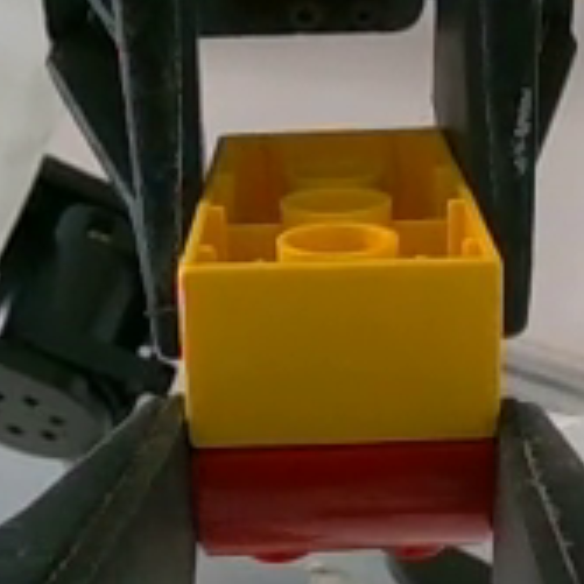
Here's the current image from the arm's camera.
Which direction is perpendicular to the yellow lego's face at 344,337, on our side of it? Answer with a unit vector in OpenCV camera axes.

[-0.04, 0.27, -0.96]

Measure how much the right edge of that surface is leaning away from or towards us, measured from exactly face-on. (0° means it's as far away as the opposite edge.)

0°

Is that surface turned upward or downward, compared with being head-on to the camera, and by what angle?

17° down

